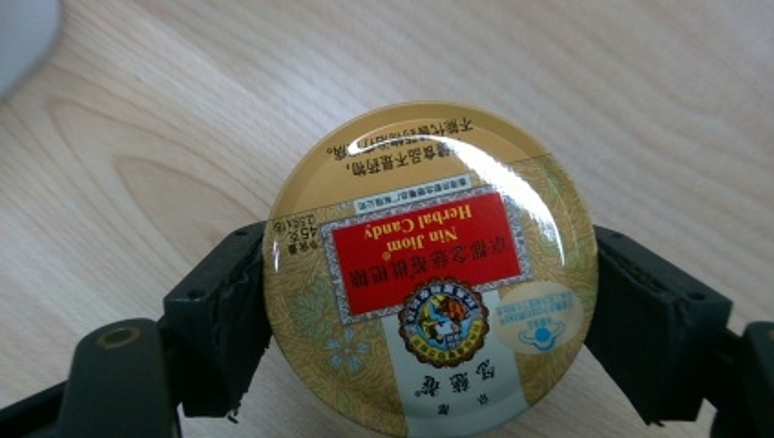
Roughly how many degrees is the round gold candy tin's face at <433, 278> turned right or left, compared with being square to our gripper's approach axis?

1 deg left

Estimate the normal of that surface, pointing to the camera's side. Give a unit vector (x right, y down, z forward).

(0.00, -0.08, -1.00)

